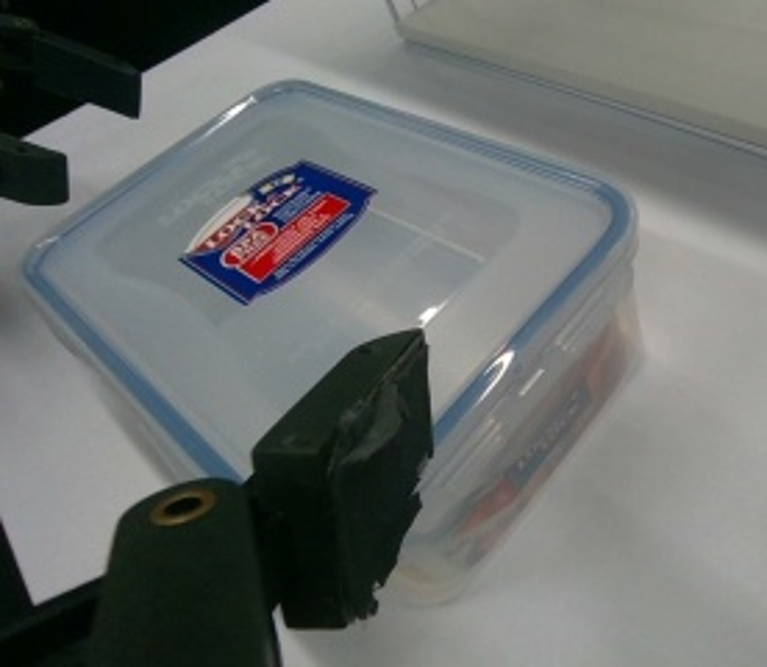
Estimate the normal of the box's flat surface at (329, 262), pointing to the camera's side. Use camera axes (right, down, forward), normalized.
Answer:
[-0.42, -0.54, -0.73]
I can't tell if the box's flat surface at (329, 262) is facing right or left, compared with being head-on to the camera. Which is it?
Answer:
left
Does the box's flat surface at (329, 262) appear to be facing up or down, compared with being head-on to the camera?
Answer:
up
